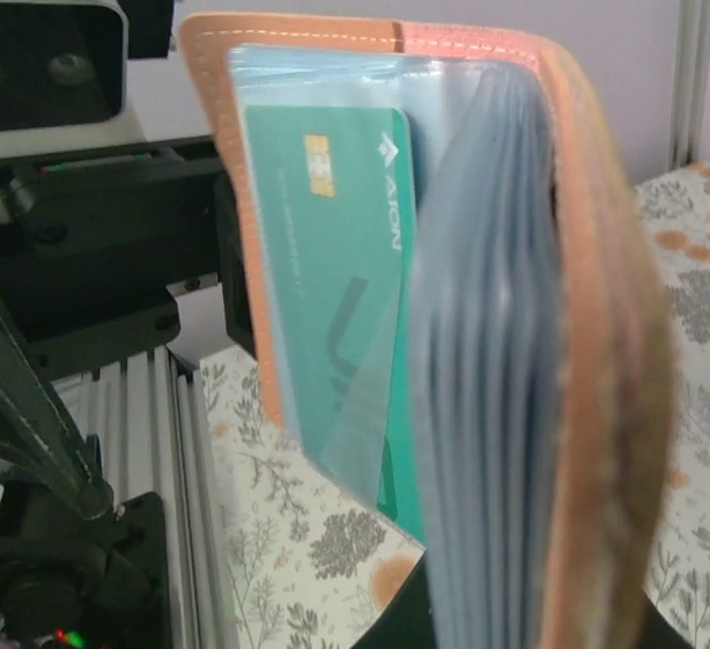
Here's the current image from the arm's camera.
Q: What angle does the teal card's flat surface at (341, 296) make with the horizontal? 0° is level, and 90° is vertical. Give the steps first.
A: Normal (right, down, forward): (-0.79, 0.27, -0.56)
Up: (-0.30, -0.70, -0.65)
Result: 66°.
